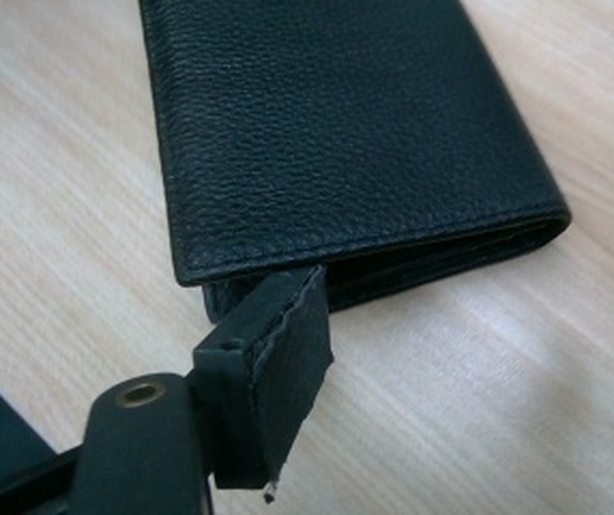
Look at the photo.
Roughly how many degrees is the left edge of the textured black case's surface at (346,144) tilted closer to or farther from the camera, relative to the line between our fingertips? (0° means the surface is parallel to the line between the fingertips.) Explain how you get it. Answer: Normal (right, down, forward): (-0.14, -0.42, -0.90)
Line between the fingertips: (0.96, 0.01, -0.28)
Result: 7 degrees closer
